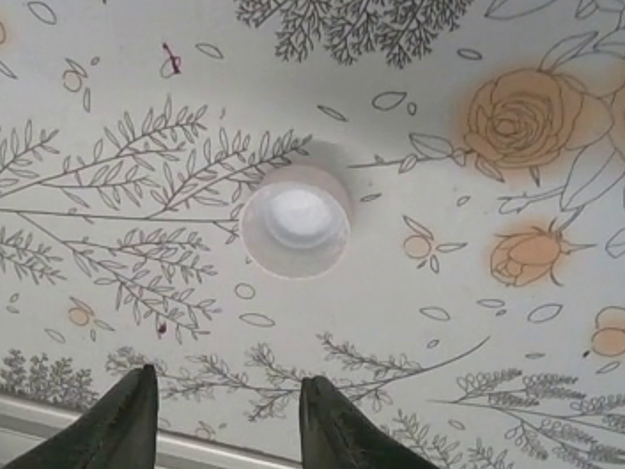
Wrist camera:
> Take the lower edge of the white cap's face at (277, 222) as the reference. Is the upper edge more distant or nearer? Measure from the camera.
Nearer.
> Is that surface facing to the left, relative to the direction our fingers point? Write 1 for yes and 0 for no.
1
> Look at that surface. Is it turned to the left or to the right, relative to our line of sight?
To the left.
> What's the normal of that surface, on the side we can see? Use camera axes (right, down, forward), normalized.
x=-0.15, y=0.24, z=-0.96
